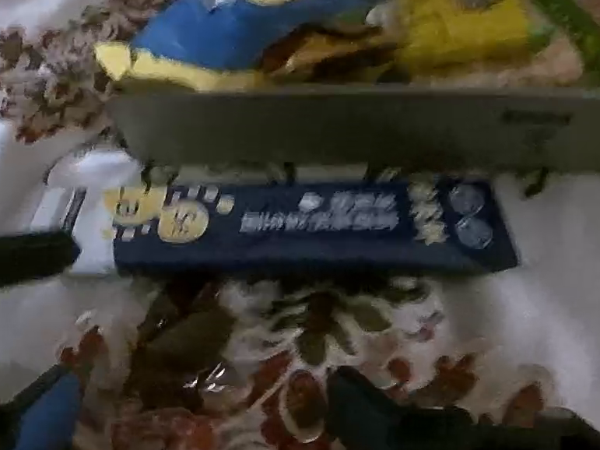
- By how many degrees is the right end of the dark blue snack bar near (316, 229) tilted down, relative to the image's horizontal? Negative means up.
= 0
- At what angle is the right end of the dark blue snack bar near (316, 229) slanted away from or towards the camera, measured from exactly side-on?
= away by 3°
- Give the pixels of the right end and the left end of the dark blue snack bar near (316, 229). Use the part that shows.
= (518, 228) and (112, 230)
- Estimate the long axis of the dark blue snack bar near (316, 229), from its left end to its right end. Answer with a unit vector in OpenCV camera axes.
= [1.00, 0.00, 0.01]
